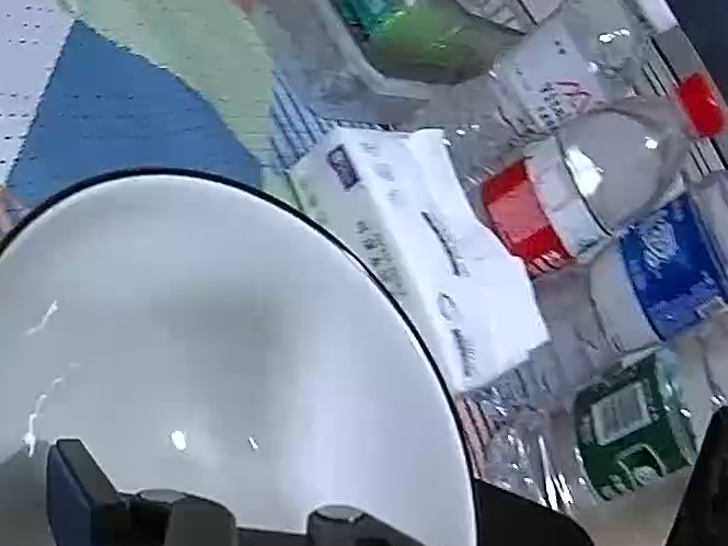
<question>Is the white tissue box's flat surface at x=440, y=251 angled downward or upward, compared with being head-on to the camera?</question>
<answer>Up</answer>
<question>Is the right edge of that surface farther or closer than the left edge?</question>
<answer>Farther</answer>
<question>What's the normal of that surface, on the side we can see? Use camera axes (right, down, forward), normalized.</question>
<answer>x=0.67, y=-0.43, z=-0.61</answer>
